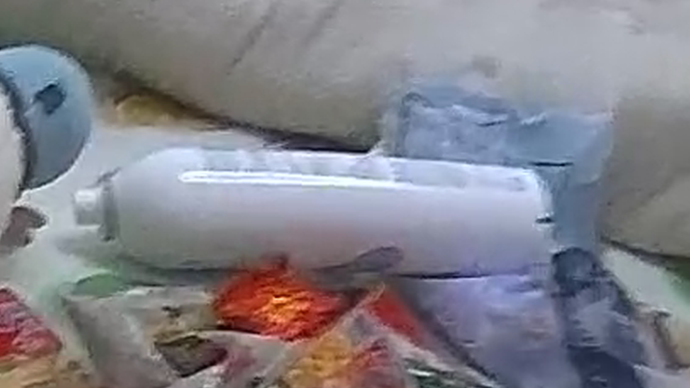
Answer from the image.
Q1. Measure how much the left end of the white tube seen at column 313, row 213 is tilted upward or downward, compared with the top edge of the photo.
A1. 2 deg up.

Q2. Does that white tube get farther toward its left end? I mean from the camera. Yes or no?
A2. No.

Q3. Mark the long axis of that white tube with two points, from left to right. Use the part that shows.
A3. column 73, row 210 and column 553, row 226

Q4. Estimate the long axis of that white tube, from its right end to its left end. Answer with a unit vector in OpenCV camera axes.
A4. x=-0.95, y=-0.04, z=-0.31

